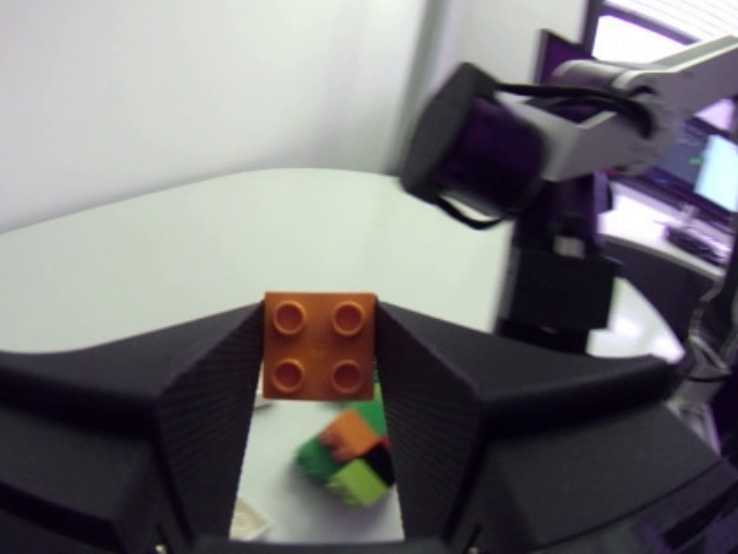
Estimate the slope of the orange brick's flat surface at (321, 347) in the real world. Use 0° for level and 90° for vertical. 50°.
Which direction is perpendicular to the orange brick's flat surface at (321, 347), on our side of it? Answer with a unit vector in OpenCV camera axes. x=0.00, y=-0.18, z=-0.98
